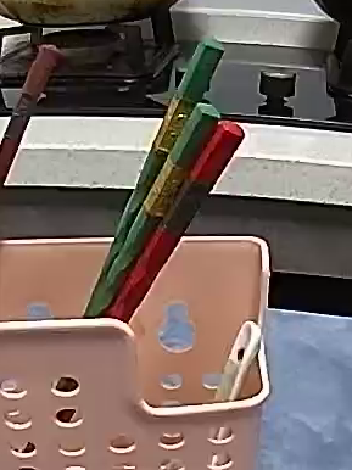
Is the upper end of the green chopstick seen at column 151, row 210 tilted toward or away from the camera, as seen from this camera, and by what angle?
30 deg toward
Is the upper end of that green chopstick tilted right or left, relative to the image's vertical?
right
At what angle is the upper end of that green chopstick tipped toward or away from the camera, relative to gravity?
9 deg toward
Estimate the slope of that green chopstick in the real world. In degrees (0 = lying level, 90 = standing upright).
62 deg
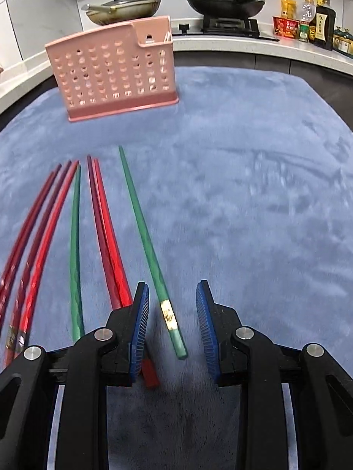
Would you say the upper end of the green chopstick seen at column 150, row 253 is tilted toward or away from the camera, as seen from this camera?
away
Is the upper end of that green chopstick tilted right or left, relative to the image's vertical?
left
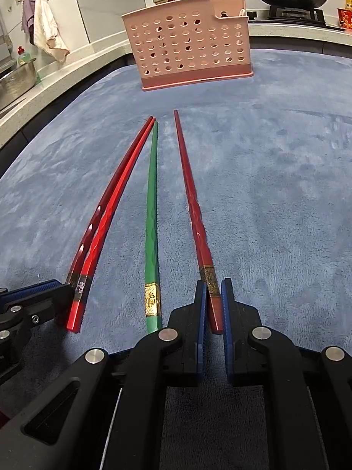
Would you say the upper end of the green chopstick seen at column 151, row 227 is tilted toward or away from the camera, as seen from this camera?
away
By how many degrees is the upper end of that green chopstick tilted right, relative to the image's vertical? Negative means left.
0
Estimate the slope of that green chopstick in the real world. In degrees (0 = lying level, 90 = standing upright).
1 deg
